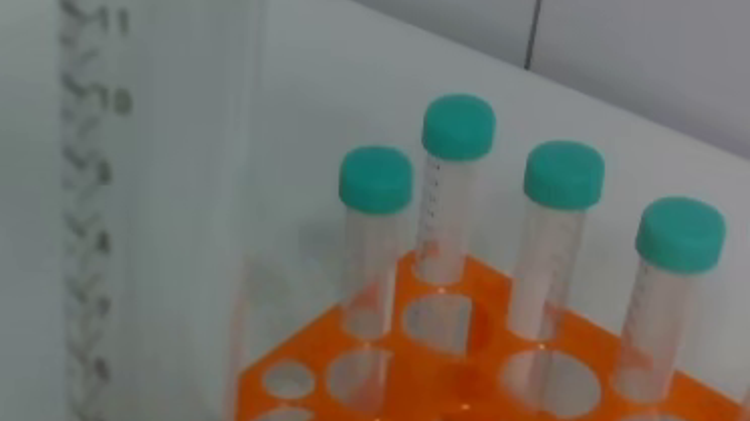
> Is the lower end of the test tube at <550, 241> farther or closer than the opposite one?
farther
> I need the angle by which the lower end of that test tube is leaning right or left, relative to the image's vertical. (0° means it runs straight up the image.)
left by 13 degrees
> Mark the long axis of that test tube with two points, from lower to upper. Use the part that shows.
<527, 340> and <574, 142>
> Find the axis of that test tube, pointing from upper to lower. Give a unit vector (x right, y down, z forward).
[-0.08, 0.76, 0.64]
